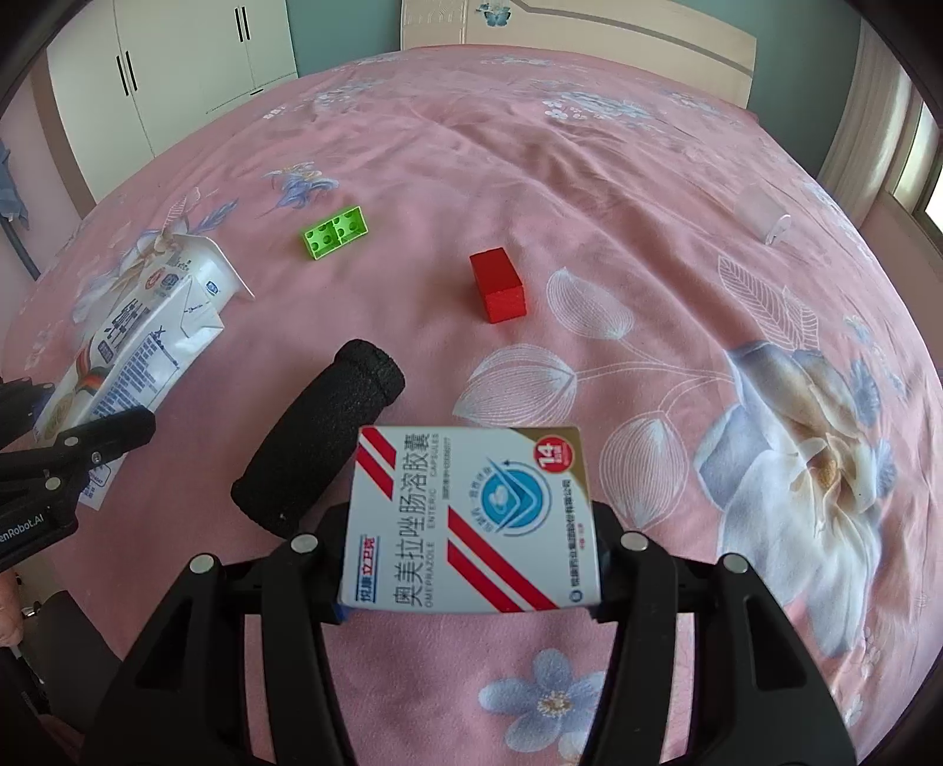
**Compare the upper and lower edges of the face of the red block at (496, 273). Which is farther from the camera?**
upper

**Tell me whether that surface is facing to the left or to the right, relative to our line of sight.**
left

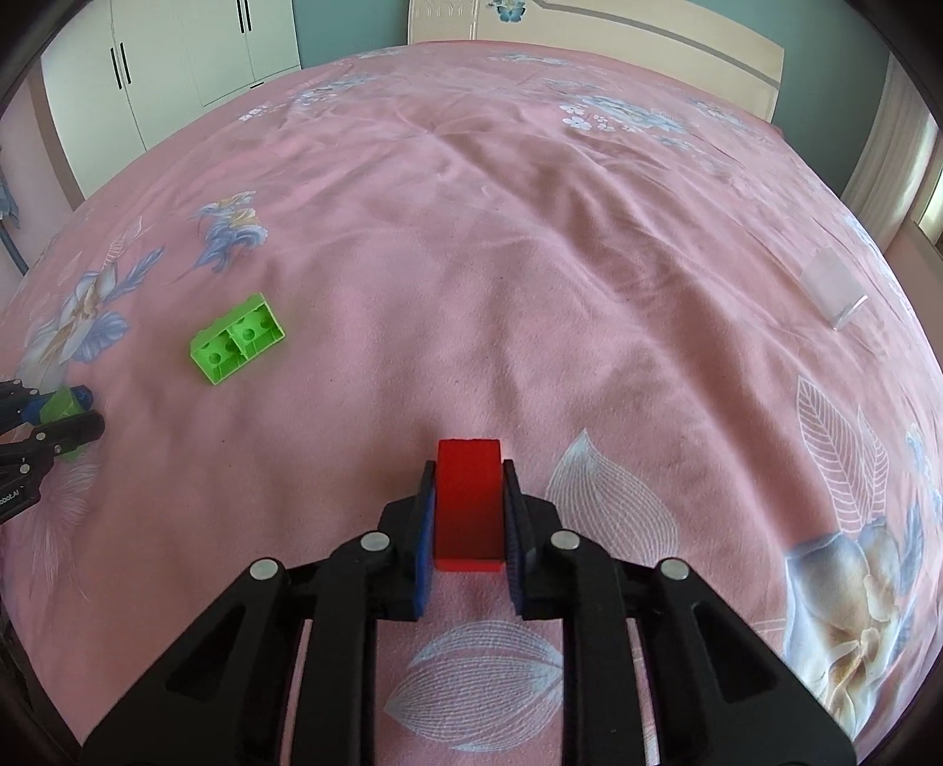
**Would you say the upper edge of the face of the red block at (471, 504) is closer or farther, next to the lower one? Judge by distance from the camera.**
farther

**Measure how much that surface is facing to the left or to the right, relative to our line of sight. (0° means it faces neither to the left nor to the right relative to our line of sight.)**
0°

